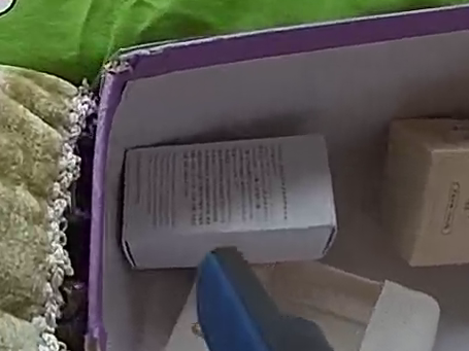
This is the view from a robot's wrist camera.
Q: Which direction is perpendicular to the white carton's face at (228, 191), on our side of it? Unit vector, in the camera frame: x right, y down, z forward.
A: [0.01, -0.42, -0.91]
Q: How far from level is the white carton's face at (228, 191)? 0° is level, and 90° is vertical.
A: 8°.
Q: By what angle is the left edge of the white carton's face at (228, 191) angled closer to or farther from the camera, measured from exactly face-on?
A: 0°.
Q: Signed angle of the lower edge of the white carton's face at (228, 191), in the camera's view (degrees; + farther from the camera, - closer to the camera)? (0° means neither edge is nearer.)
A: -23
